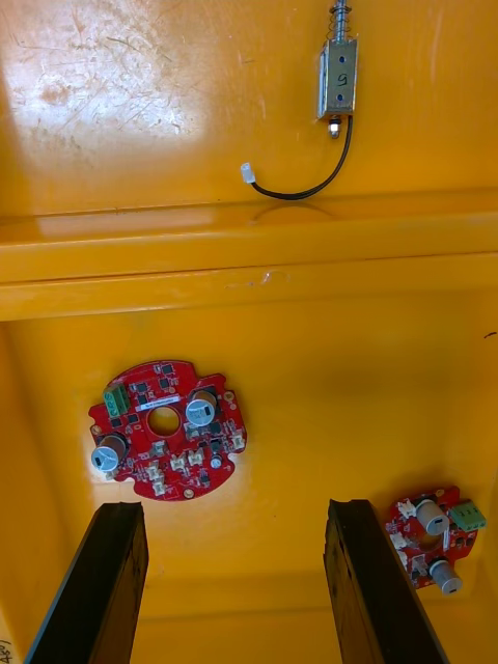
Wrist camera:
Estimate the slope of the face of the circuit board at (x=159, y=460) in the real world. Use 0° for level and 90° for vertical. 10°
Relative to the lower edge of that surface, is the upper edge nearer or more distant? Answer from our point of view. nearer
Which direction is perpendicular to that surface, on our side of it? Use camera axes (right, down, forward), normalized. x=-0.02, y=0.20, z=-0.98
